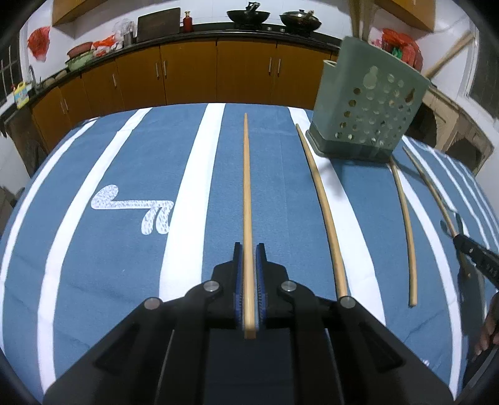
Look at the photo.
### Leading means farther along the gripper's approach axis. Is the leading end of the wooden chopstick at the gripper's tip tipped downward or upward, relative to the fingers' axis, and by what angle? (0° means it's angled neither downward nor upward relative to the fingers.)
34 degrees upward

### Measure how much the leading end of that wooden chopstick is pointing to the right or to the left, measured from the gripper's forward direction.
1 degree to the left

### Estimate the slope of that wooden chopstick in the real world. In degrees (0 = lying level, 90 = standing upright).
2 degrees

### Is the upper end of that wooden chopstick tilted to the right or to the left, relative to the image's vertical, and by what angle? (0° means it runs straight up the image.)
1 degree to the left

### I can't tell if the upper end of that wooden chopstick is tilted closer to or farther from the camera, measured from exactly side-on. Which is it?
Farther from the camera

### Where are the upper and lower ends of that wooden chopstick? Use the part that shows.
(245,113) and (251,338)

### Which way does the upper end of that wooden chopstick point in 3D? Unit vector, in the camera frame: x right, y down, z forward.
(-0.03, -0.76, 0.65)

